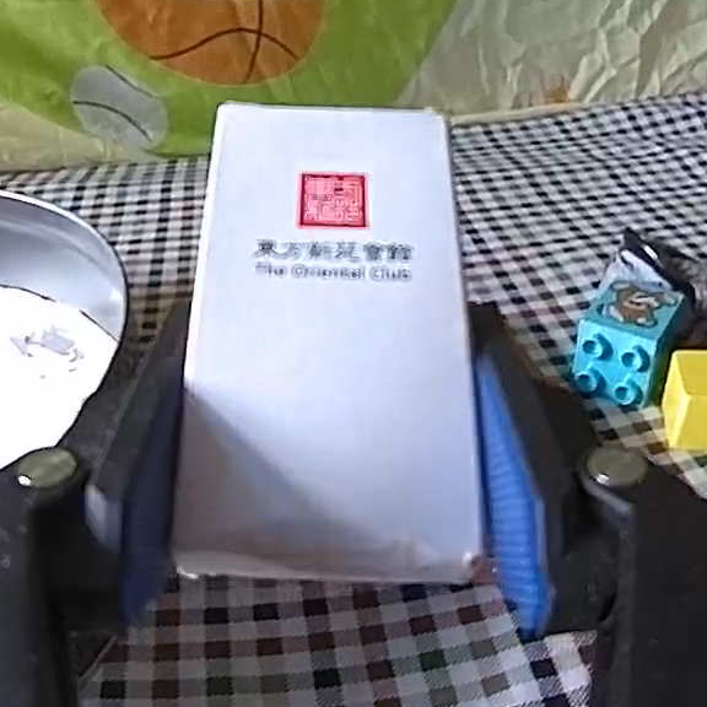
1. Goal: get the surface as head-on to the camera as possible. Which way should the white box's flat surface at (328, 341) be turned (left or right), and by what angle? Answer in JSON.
{"turn": "left", "degrees": 2}
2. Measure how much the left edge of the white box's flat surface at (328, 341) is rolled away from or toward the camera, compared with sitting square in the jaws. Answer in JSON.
{"direction": "toward", "degrees": 1}
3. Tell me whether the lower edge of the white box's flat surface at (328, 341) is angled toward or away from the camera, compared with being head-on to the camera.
Toward.
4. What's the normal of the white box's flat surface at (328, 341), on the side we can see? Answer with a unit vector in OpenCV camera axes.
(0.06, -0.37, -0.93)
